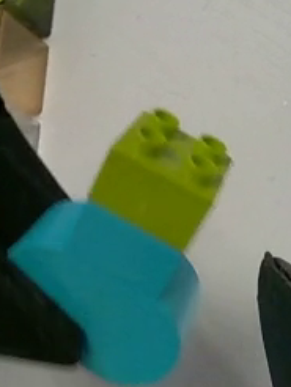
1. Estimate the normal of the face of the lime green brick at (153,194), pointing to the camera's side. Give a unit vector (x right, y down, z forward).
(-0.34, 0.43, -0.84)
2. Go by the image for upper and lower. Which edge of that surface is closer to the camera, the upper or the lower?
upper
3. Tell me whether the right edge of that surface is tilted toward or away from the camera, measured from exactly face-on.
toward
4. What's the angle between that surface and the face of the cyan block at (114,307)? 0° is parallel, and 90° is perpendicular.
3 degrees
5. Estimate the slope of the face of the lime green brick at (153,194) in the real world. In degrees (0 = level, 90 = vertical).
45 degrees
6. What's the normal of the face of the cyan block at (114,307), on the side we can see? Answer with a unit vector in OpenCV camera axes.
(-0.29, 0.40, -0.87)
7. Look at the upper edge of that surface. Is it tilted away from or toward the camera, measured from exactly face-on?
toward
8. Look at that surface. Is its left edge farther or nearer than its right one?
farther
